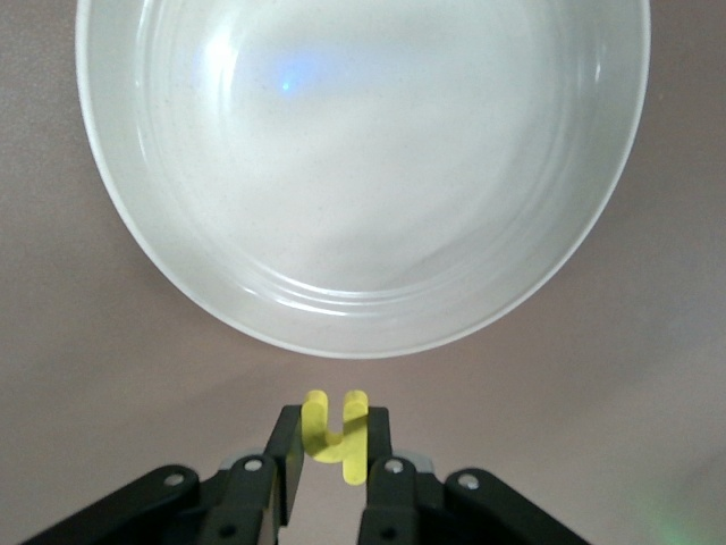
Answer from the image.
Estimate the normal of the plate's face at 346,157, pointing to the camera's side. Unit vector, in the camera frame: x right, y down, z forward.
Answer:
[0.18, 0.42, -0.89]
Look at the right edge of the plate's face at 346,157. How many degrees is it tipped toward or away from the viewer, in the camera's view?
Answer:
Away from the viewer by 9°.
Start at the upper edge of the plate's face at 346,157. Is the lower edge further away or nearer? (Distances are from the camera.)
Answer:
Further away.
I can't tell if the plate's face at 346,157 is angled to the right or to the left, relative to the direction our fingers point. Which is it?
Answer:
To the right.
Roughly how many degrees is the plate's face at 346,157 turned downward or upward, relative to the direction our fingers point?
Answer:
Downward by 19°.
